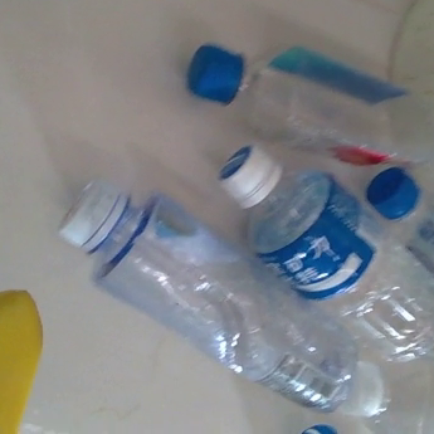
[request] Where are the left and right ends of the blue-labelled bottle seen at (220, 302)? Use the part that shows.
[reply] (73, 204) and (383, 408)
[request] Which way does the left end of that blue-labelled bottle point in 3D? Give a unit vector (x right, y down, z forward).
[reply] (-0.78, -0.55, -0.29)
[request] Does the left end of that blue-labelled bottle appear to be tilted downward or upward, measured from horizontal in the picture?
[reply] Upward
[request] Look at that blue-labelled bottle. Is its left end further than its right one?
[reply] No
